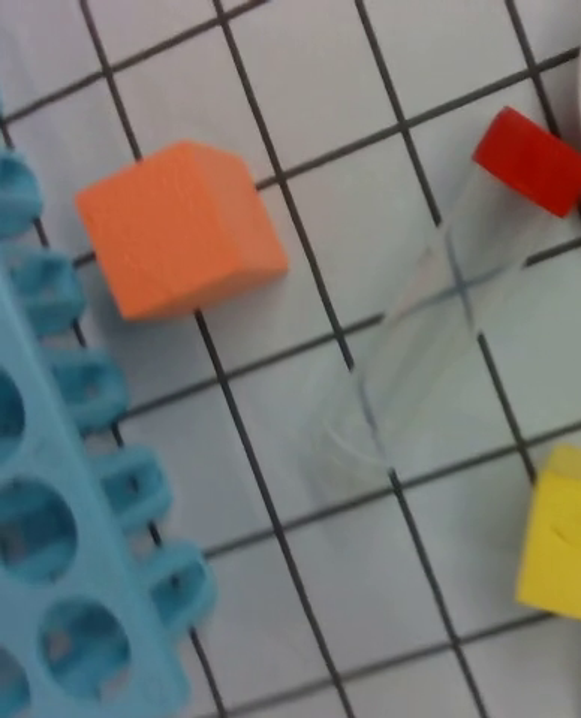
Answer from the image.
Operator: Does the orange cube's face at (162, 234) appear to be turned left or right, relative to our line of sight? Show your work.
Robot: Normal (right, down, forward): (-0.40, 0.05, -0.91)
Result: Left.
